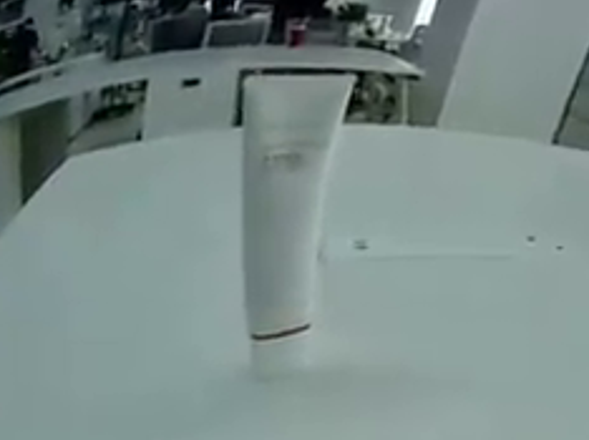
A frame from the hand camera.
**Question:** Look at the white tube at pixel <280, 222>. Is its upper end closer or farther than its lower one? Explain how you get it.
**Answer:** Ends: upper <302, 75>; lower <277, 371>
Axis, lower to upper (right, down, forward): (0.03, -0.94, -0.34)
Result: Closer

